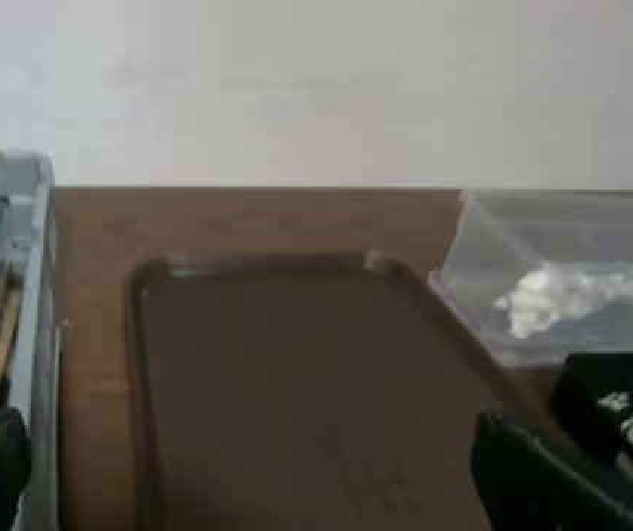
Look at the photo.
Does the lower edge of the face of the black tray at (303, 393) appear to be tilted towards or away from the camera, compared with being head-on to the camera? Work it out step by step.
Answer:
Normal (right, down, forward): x=0.20, y=-0.82, z=-0.53
Result: towards
